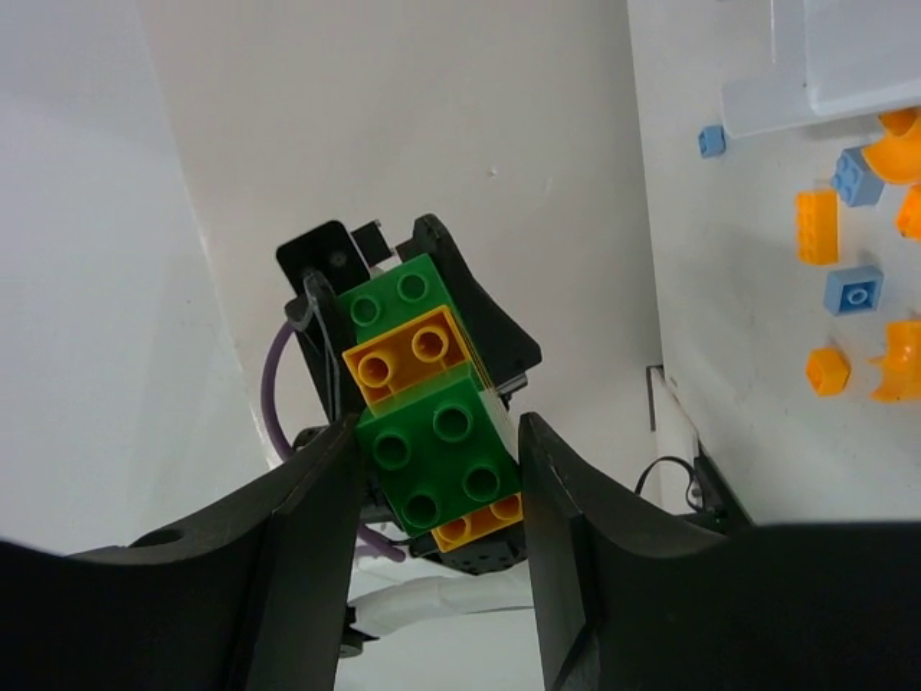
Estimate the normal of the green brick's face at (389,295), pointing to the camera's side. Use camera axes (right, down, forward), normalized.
(-0.07, -0.16, -0.99)
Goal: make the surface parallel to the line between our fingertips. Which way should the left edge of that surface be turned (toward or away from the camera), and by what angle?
turn it 3 deg toward the camera
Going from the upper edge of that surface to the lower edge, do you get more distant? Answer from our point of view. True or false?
false
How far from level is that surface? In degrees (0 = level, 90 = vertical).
84 deg
